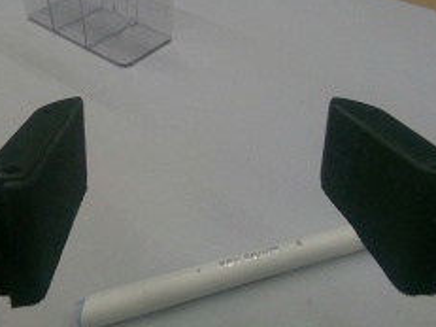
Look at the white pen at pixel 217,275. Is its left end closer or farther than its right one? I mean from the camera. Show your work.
Ends: left 78,313; right 358,237
Axis, right to left (right, down, forward): x=-0.92, y=0.20, z=-0.33
Result: closer

